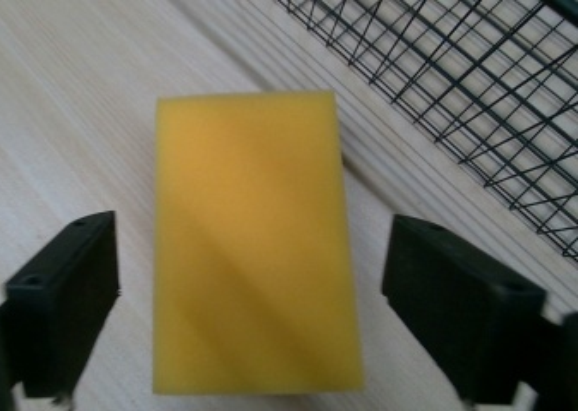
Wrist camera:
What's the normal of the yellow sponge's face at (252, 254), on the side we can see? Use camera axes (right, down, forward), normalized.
(0.12, -0.19, -0.97)
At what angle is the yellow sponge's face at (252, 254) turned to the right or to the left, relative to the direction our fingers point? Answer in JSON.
{"direction": "left", "degrees": 5}
